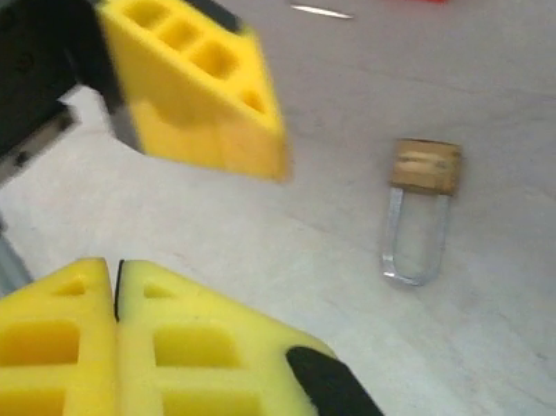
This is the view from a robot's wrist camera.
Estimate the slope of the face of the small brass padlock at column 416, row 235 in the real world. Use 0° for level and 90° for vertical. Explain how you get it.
Normal (right, down, forward): [-0.36, -0.26, -0.90]
Up: [-0.36, -0.26, -0.90]
Result: 0 deg.

